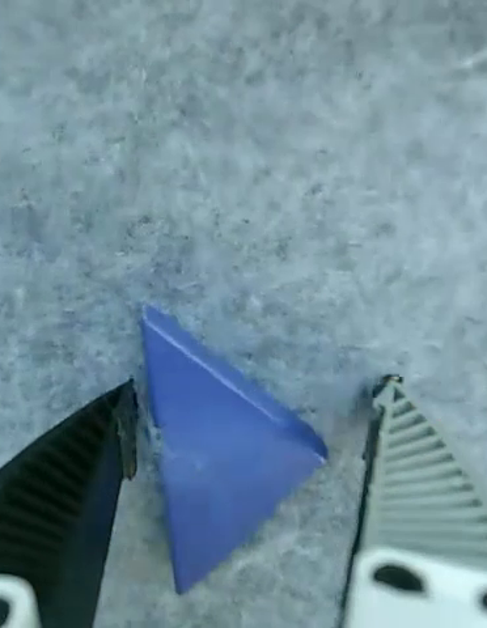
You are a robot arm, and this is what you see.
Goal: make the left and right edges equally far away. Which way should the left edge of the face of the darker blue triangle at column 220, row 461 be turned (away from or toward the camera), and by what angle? Turn it 4° away from the camera.
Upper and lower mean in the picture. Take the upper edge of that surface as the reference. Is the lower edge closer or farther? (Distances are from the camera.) Farther.
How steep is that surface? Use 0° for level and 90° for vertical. 0°.
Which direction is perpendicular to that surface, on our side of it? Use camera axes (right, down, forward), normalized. [0.09, 0.33, -0.94]
